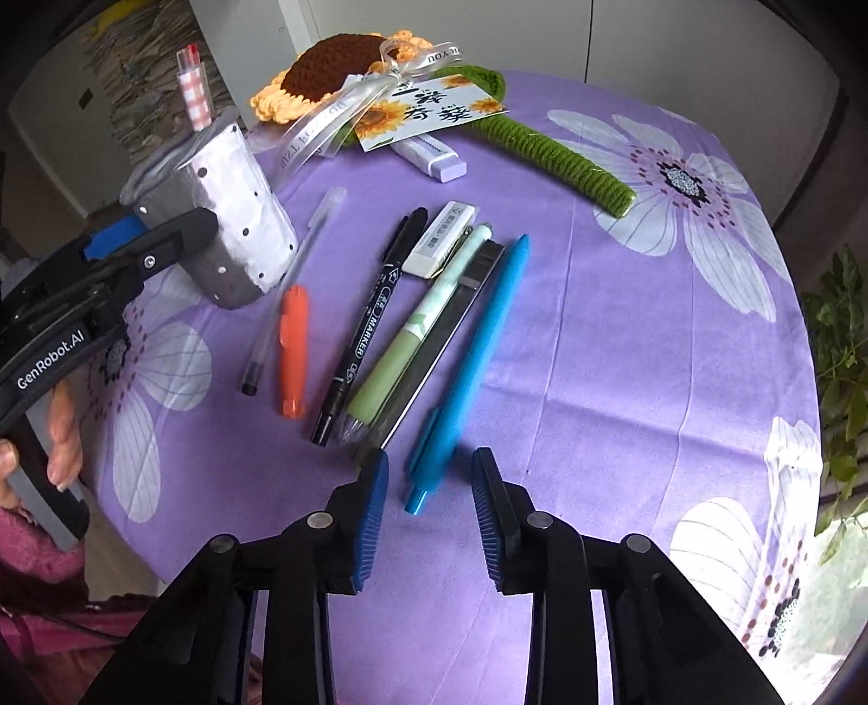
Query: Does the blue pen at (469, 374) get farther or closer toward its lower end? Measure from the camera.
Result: Closer.
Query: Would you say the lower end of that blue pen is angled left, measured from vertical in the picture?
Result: Yes.
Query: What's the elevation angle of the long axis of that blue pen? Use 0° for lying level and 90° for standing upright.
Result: 3°.
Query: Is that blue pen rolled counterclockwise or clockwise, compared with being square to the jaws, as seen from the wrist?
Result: Clockwise.
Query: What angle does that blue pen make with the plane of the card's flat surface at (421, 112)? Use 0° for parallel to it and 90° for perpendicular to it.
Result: 4°.
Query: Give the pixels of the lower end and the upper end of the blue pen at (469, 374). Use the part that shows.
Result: (405, 511) and (528, 236)
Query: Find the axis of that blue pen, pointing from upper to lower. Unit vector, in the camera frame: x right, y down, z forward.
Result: (-0.42, 0.85, -0.31)
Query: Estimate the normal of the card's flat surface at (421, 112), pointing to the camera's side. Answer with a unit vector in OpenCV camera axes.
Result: (-0.11, -0.31, -0.94)
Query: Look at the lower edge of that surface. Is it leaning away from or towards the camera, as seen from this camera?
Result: Towards the camera.
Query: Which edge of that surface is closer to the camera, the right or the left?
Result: The right edge.
